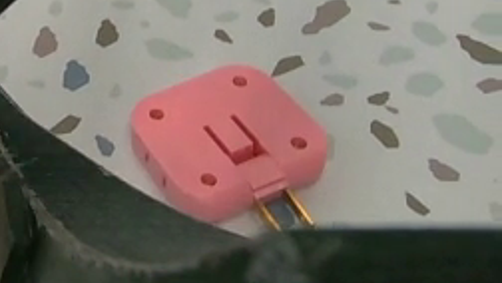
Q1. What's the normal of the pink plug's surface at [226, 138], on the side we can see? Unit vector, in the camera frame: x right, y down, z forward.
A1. (0.11, -0.60, -0.79)

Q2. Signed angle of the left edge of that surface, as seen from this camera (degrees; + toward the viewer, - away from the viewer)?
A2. 7

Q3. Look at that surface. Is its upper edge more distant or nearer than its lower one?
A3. More distant

